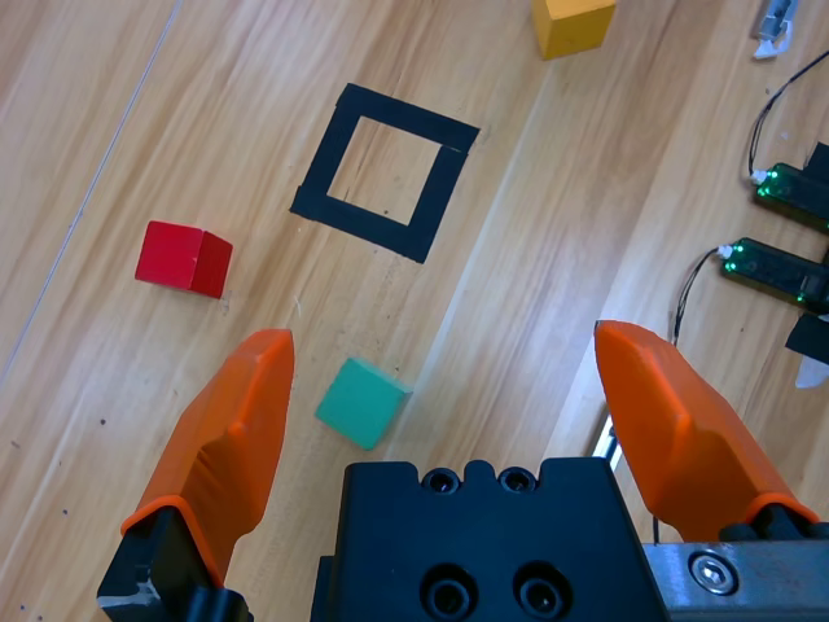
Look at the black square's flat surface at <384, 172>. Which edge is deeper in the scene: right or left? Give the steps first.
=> Normal (right, down, forward): (-0.12, -0.12, -0.99)
Result: the left edge
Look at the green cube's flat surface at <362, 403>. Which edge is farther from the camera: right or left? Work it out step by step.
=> Normal (right, down, forward): (-0.12, -0.12, -0.99)
Result: the left edge
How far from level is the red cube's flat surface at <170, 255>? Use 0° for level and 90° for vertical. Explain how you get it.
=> Normal (right, down, forward): (-0.13, -0.10, -0.99)
Up: (-0.12, -0.12, -0.98)
Result: 2 degrees
